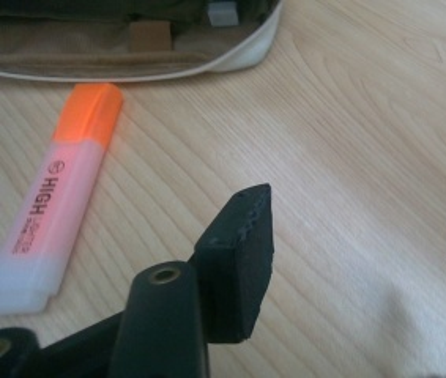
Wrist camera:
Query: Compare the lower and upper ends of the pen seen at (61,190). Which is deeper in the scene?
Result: Upper
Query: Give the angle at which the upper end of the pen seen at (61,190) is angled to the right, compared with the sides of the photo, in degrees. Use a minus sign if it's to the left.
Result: 18
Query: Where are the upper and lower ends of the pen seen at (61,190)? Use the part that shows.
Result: (97,79) and (21,314)
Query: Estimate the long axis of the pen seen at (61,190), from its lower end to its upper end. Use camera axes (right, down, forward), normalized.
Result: (0.05, -0.87, 0.49)
